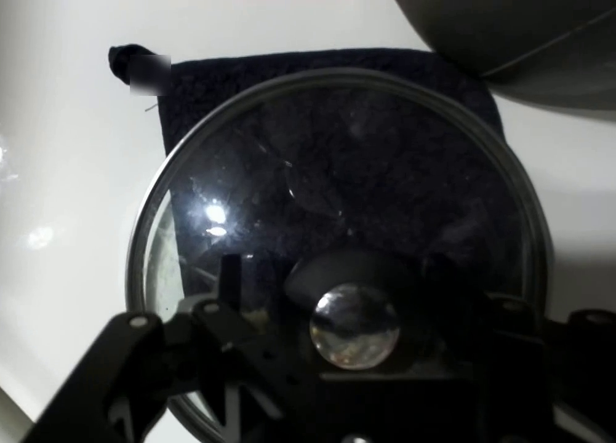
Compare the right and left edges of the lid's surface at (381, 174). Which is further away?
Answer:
the right edge
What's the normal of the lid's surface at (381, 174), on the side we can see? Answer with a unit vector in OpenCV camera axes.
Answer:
[0.16, 0.05, -0.99]
